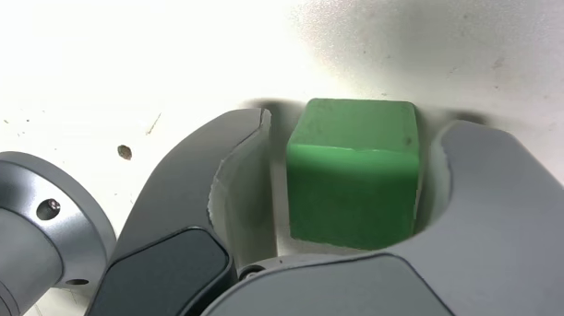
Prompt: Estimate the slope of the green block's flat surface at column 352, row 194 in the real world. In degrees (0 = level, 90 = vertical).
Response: 5°

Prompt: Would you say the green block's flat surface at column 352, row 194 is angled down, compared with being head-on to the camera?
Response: Yes

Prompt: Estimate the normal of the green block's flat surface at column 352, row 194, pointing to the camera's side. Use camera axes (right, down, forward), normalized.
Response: x=-0.27, y=0.42, z=-0.87

